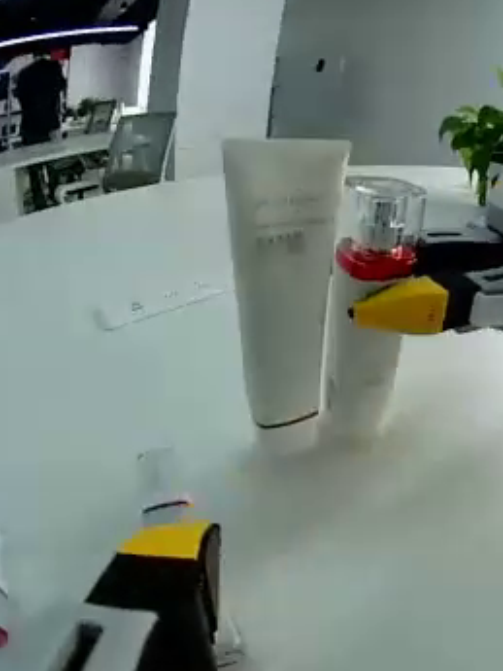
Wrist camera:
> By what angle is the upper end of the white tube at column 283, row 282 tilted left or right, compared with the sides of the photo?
0 degrees
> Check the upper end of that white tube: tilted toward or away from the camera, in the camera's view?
Toward
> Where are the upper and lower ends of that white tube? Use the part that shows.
column 288, row 139 and column 287, row 426
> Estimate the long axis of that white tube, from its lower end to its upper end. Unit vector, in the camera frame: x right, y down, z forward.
[-0.06, -0.86, -0.51]
